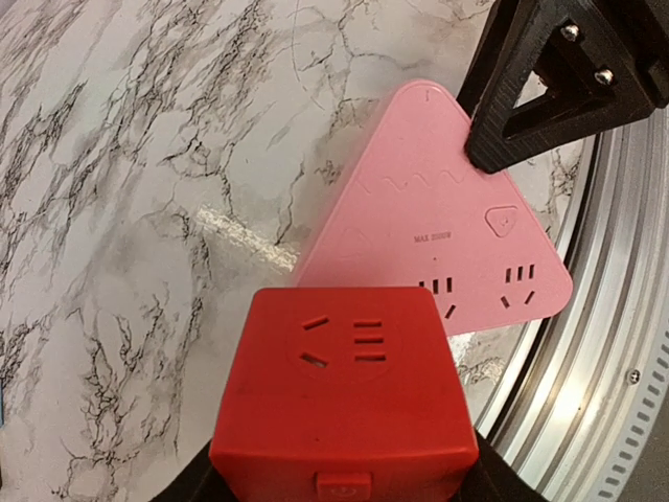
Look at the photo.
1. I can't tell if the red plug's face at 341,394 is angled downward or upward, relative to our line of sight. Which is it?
Up
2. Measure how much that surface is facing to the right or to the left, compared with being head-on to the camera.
0°
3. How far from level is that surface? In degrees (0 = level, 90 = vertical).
50°
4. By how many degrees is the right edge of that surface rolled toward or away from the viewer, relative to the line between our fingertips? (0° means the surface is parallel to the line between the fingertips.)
1° away
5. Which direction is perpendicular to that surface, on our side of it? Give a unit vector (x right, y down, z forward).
x=-0.01, y=-0.86, z=-0.50
